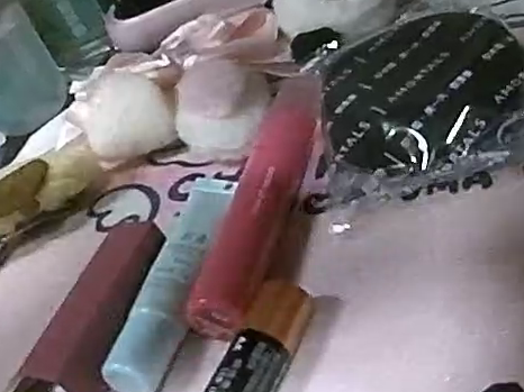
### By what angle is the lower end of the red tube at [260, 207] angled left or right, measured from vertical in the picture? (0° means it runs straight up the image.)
21 degrees left

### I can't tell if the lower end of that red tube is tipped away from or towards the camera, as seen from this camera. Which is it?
towards

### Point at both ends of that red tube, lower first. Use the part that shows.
[208, 338] and [311, 76]

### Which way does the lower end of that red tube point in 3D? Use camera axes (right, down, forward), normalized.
x=-0.26, y=0.66, z=-0.70

